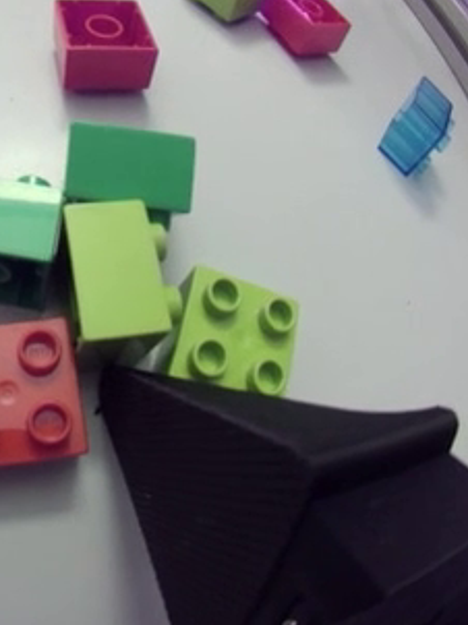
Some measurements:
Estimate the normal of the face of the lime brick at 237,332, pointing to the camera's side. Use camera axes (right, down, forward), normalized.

[0.39, -0.29, -0.88]

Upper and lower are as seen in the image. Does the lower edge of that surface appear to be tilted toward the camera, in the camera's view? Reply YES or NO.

YES

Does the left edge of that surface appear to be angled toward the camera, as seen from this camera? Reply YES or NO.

YES

